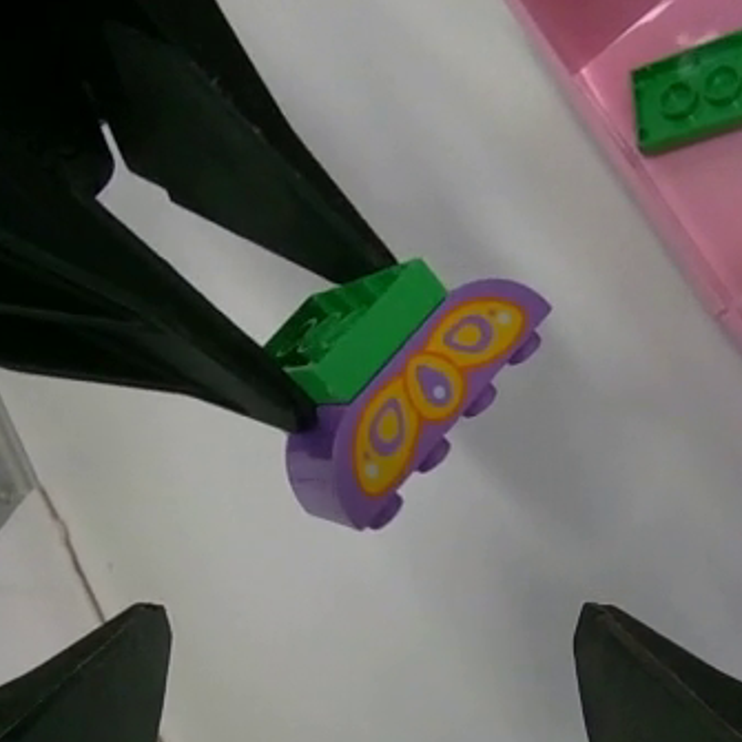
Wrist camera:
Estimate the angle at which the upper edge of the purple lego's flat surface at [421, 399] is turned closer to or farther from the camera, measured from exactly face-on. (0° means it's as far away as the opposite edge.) 0 degrees
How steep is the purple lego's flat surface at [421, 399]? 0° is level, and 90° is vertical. 55 degrees
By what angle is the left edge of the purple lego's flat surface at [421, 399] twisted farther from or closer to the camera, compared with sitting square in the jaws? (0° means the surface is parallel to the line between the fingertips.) closer by 22 degrees
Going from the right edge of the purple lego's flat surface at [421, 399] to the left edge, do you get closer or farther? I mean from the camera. closer
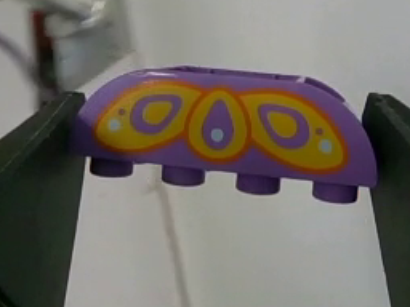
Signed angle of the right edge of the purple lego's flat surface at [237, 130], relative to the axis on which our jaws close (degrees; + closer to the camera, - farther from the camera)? 6
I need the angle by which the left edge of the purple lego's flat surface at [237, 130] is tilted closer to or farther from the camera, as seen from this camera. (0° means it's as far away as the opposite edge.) farther by 6 degrees
